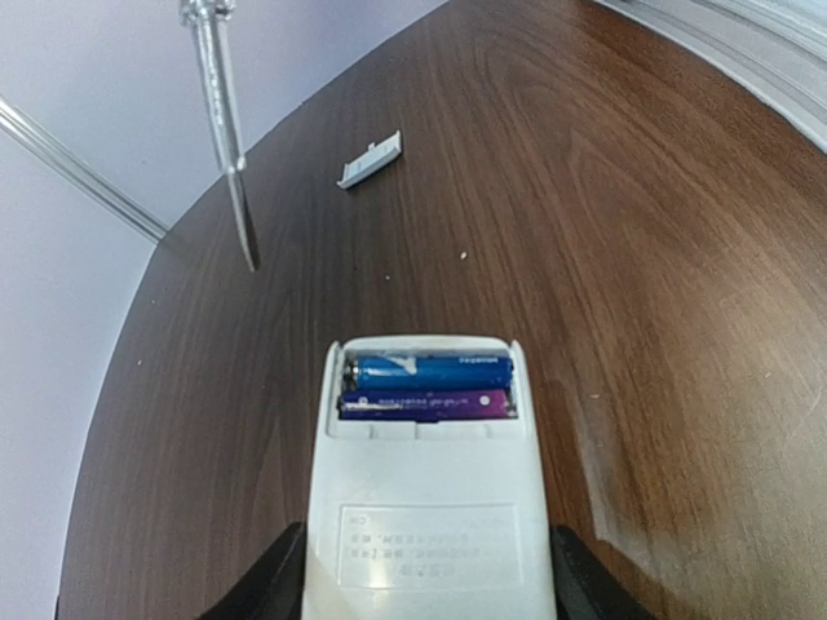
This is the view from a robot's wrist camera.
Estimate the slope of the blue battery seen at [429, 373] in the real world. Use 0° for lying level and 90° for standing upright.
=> 34 degrees.
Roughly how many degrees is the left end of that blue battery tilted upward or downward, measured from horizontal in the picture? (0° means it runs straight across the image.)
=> Up by 1 degree.
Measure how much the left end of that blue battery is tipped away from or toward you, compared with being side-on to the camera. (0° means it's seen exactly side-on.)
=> 0 degrees.
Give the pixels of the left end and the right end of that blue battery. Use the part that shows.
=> [346, 371] and [512, 373]
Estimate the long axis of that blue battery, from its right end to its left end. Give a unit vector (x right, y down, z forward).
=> x=-1.00, y=-0.01, z=0.04
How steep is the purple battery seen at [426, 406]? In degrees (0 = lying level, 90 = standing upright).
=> 35 degrees.
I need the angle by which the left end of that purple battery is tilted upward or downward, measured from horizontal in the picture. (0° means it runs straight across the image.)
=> 0 degrees.
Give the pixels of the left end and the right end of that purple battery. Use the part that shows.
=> [340, 405] and [512, 405]
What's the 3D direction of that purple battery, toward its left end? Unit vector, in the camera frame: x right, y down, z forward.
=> x=-1.00, y=0.00, z=0.01
